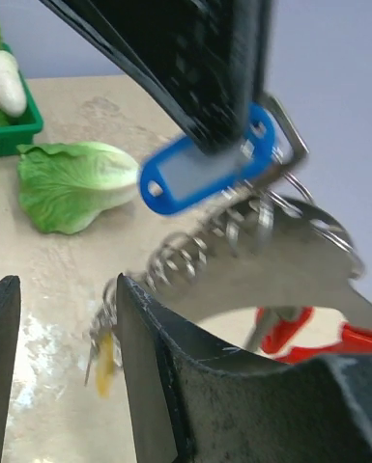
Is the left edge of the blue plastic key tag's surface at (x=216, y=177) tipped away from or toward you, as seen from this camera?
away
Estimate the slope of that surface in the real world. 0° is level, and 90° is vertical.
73°
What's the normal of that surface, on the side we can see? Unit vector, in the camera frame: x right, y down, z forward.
(-0.48, 0.23, -0.85)
